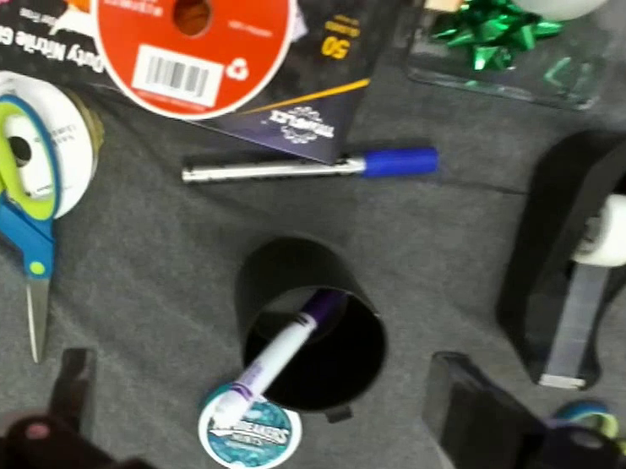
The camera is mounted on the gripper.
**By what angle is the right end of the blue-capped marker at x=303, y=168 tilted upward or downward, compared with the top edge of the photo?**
up by 3 degrees

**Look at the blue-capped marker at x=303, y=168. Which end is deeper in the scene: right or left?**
right

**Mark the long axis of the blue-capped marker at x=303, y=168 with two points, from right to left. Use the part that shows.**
x=438, y=160 and x=181, y=175

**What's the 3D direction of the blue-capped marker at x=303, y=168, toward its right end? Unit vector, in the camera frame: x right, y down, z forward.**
(0.99, -0.03, 0.16)

